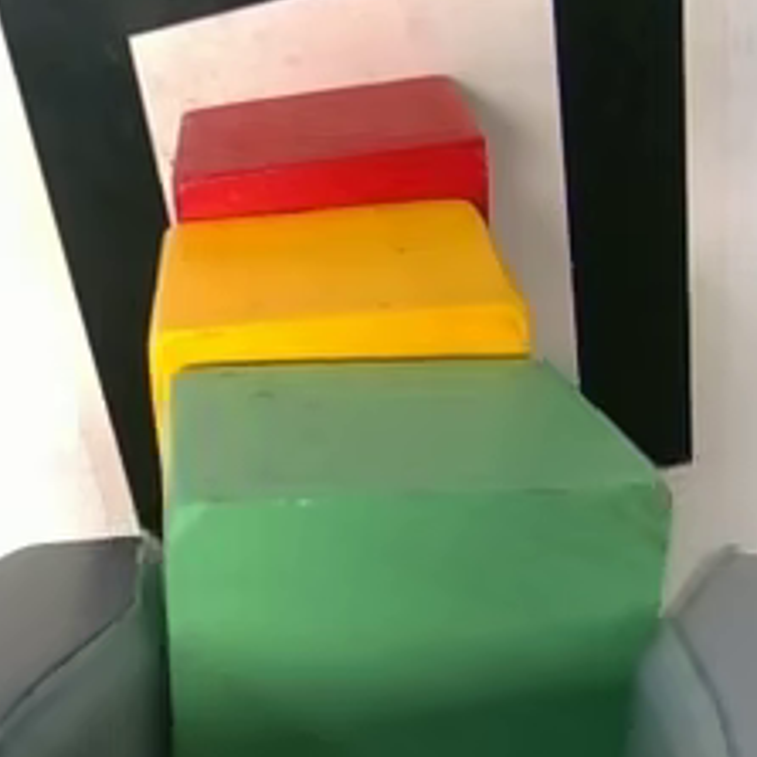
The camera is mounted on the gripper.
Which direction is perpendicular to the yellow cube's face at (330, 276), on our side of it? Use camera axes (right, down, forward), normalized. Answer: x=-0.02, y=-0.92, z=-0.40
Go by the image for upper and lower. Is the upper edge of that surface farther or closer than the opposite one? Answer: farther
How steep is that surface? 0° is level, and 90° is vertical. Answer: 89 degrees
